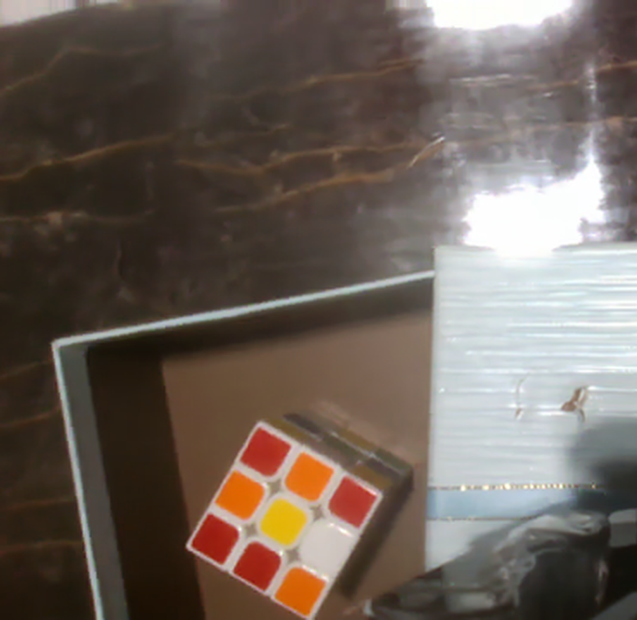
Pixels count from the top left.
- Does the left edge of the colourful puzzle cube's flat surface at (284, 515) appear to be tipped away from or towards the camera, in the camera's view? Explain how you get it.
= Normal (right, down, forward): (-0.29, -0.04, -0.96)
Result: away
